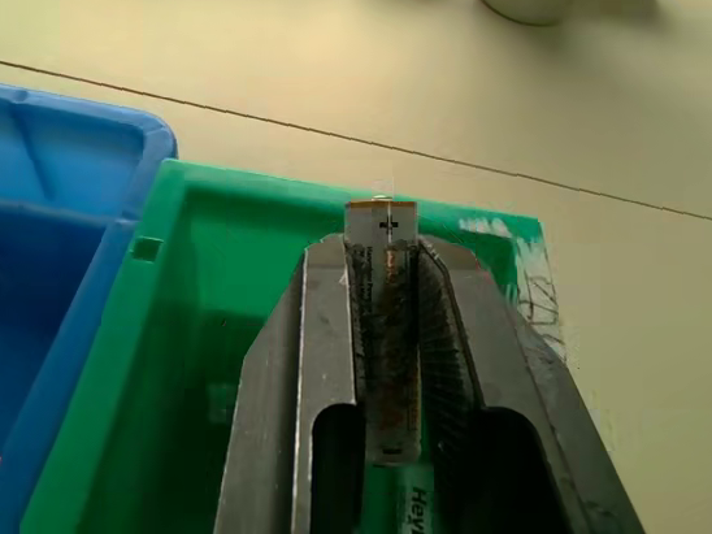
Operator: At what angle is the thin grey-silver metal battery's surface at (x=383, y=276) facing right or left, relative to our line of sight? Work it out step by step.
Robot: Normal (right, down, forward): [0.04, 0.02, -1.00]
Result: Right by 5 degrees.
